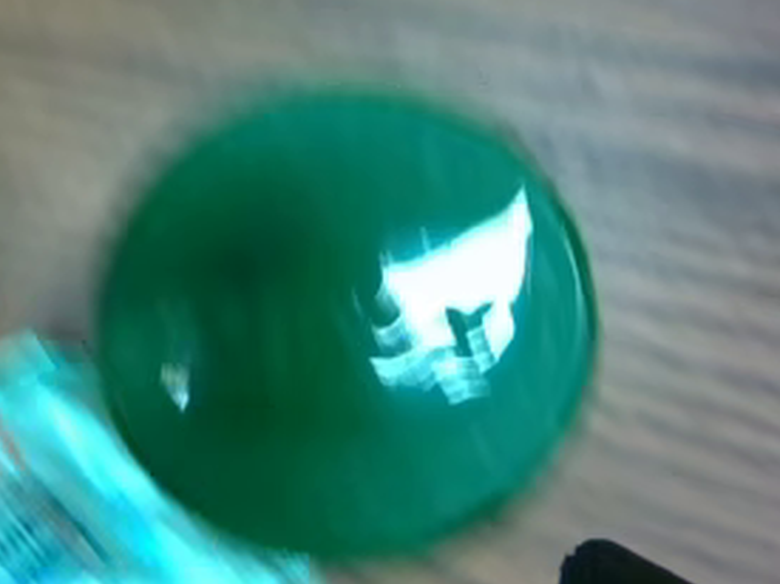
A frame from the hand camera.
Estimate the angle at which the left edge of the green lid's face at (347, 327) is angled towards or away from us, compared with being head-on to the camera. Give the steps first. Normal (right, down, forward): (0.11, -0.05, -0.99)
Result: 4° towards
